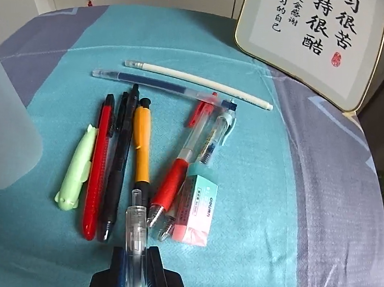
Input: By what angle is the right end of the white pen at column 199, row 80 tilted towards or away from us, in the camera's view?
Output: 6° towards us
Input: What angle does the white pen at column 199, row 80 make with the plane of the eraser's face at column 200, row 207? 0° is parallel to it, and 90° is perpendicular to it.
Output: 34°
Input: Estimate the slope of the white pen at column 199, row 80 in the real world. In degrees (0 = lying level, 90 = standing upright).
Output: 0°
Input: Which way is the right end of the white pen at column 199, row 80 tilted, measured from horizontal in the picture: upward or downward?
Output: downward
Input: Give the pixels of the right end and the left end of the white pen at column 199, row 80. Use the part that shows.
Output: column 272, row 108 and column 124, row 62
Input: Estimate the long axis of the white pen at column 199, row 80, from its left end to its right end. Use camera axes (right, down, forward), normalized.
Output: x=0.94, y=0.33, z=-0.05
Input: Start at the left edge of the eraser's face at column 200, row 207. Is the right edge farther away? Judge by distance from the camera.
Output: yes
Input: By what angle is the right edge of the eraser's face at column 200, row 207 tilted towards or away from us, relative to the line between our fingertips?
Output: 25° away from us
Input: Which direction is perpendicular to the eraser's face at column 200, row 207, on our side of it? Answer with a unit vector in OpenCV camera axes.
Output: x=0.63, y=-0.25, z=-0.73
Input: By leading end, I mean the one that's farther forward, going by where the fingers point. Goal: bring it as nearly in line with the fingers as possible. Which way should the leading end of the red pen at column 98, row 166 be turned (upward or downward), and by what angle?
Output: turn it 53° downward
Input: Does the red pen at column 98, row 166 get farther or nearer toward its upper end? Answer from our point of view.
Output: farther
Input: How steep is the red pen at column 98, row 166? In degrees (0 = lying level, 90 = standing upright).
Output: 1°
